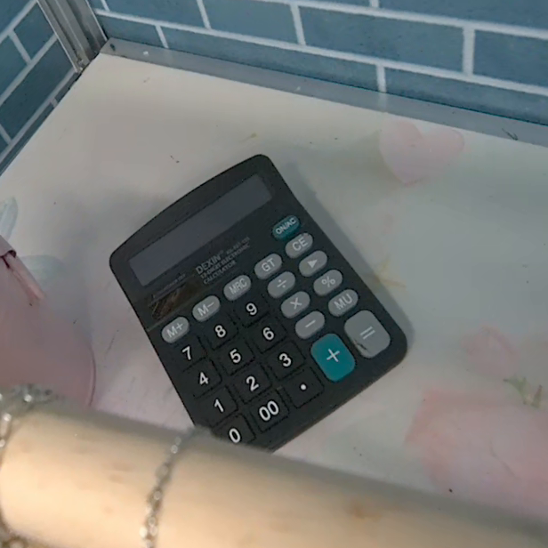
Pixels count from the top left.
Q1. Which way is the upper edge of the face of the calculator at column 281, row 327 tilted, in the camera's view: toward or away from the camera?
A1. away from the camera

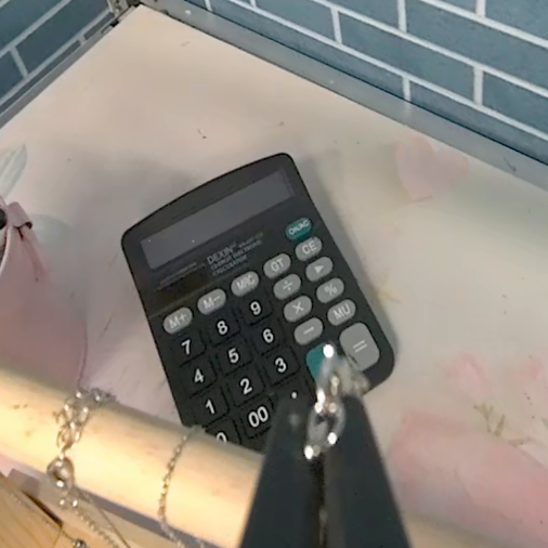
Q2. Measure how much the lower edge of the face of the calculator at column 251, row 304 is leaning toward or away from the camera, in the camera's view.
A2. 20 degrees toward the camera

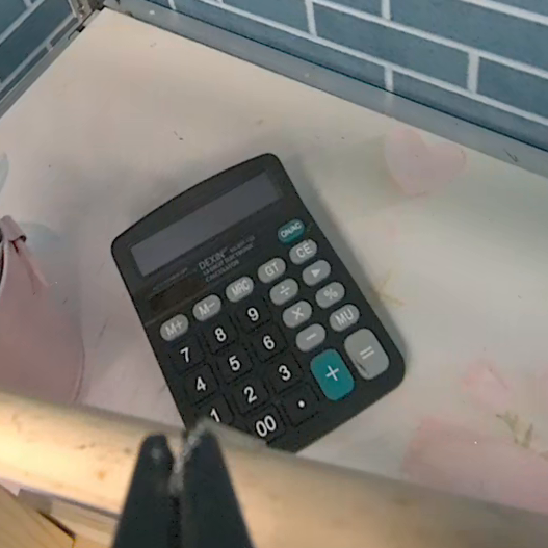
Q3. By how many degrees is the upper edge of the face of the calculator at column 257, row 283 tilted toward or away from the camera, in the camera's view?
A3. 20 degrees away from the camera

